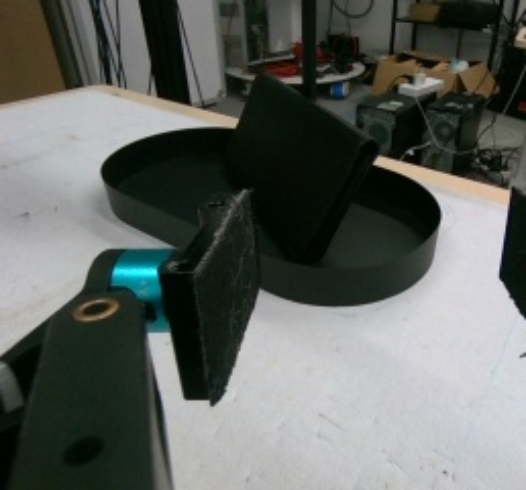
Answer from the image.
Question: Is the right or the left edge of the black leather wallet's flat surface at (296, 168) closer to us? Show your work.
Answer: Normal (right, down, forward): [-0.84, -0.17, -0.52]
Result: the right edge

